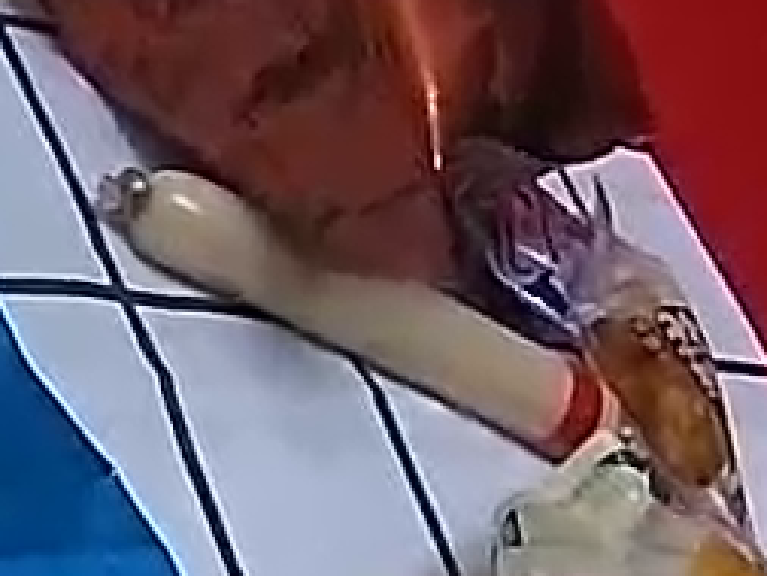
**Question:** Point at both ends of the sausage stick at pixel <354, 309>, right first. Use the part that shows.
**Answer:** <601, 432> and <102, 193>

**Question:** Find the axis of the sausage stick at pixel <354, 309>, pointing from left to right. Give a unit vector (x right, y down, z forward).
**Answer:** (0.81, 0.36, 0.47)

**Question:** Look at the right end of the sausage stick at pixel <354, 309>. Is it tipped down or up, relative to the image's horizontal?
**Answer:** Down.

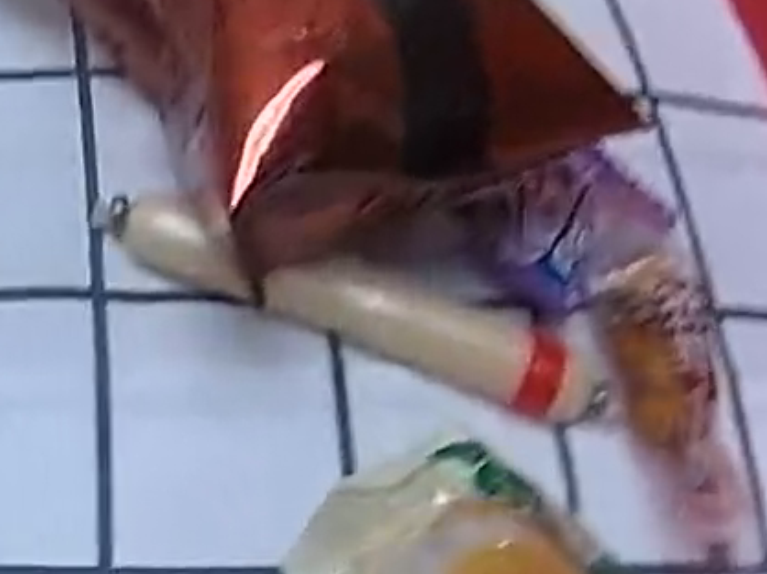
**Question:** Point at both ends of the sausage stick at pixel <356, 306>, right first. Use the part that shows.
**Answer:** <606, 401> and <100, 221>

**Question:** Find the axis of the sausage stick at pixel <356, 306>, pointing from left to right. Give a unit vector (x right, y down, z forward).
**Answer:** (0.95, 0.31, 0.03)

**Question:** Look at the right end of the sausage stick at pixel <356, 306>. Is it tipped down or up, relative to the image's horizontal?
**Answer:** Down.

